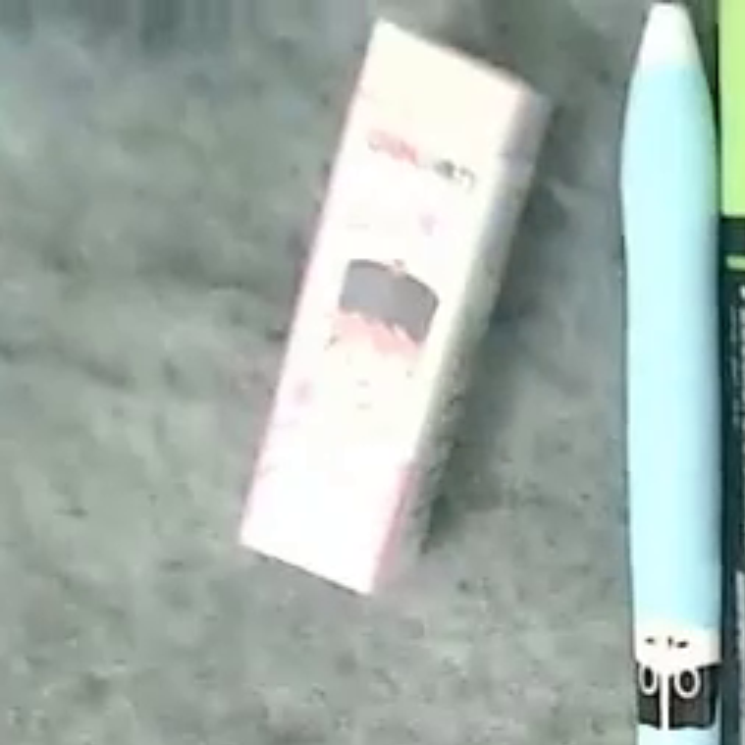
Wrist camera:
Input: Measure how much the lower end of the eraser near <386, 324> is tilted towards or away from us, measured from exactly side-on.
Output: 7° away
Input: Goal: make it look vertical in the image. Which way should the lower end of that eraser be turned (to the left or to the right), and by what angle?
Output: turn it 16° right
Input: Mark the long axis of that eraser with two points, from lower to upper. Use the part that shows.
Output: <313, 581> and <464, 54>
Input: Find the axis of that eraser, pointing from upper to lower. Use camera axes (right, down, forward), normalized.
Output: [-0.29, 0.94, 0.15]
